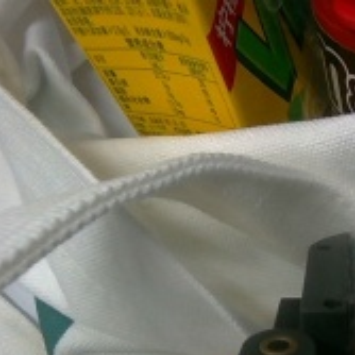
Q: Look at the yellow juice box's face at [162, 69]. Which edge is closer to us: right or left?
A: Right
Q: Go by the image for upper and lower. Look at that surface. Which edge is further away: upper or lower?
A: Lower
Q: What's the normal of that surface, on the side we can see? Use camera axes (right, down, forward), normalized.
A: [-0.56, 0.69, -0.46]
